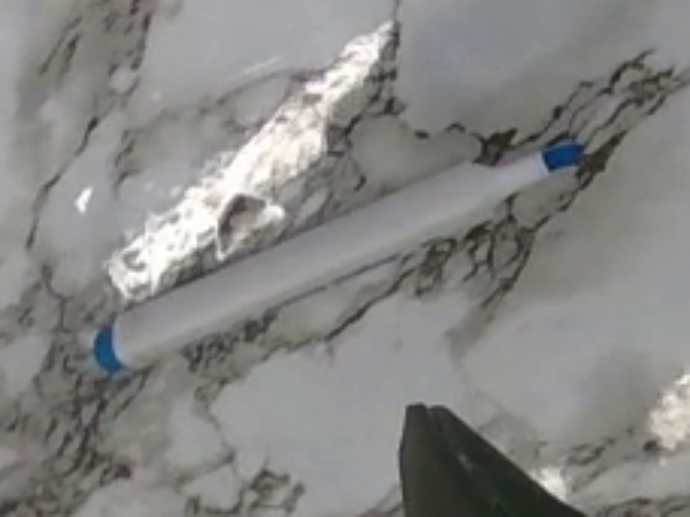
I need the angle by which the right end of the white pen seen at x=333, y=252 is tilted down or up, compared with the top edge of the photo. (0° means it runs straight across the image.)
23 degrees up
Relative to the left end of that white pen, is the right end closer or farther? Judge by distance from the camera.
closer
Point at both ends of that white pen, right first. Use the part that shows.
x=580, y=145 and x=93, y=355
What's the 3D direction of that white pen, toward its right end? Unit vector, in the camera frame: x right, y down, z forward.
x=0.88, y=-0.38, z=-0.28
